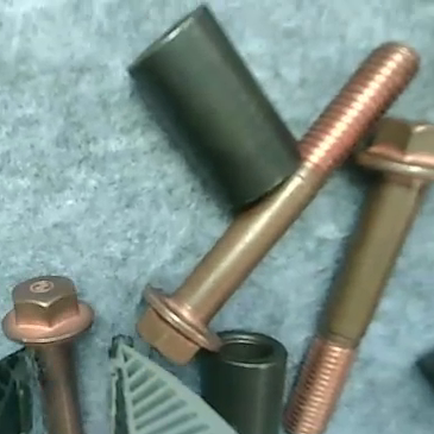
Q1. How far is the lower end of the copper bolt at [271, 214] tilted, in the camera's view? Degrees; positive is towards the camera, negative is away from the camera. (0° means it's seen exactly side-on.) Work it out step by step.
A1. Ends: lower [157, 349]; upper [410, 47]
Axis, upper to lower (right, down, forward): (-0.61, 0.79, -0.08)
Result: 8

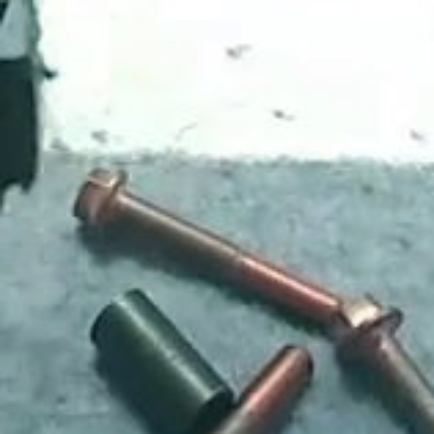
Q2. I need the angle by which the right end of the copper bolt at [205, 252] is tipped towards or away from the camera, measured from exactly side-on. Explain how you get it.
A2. Ends: right [338, 316]; left [79, 190]
Axis, left to right (right, down, forward): (0.91, 0.40, -0.04)
Result: 2 degrees towards

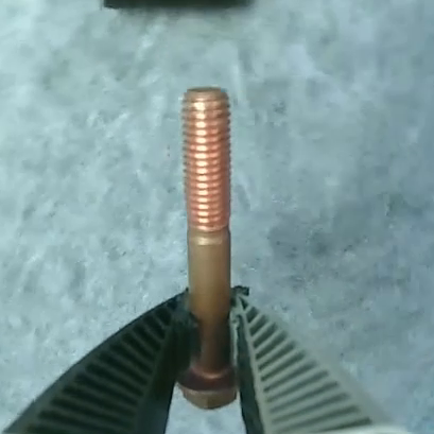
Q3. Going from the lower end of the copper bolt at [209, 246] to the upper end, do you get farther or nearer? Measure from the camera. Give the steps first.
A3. Ends: upper [208, 88]; lower [211, 408]
Axis, lower to upper (right, down, forward): (0.00, -0.91, -0.41)
Result: nearer

